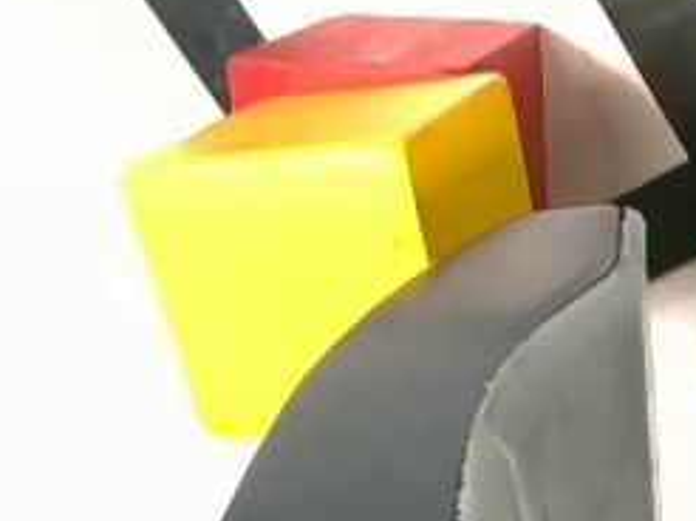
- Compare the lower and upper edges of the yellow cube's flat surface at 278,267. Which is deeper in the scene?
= lower
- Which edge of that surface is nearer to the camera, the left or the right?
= right
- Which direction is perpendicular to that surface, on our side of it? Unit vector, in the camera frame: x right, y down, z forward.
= (-0.41, 0.37, -0.83)
